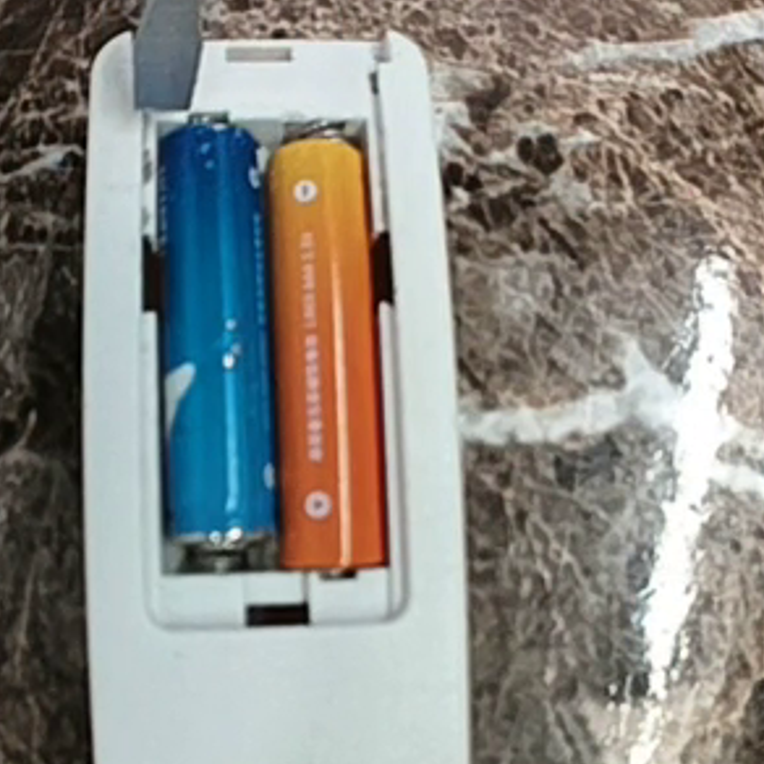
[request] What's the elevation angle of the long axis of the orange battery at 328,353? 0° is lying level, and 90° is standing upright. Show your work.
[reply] Ends: upper 321,137; lower 333,569
Axis, lower to upper (right, down, forward): x=-0.03, y=-0.98, z=0.22
Up: x=0.09, y=-0.20, z=-0.98
Result: 1 degree
